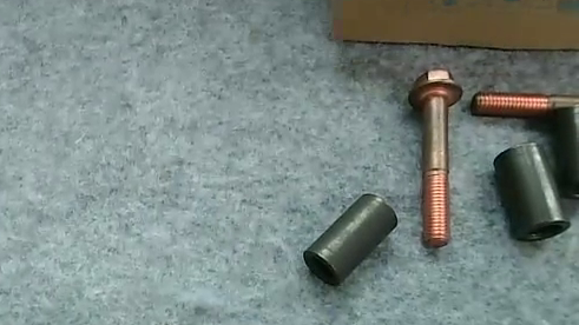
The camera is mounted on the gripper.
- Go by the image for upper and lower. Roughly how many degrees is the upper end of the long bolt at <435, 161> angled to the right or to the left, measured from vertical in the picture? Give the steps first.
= Ends: upper <434, 69>; lower <436, 247>
Result: 0 deg
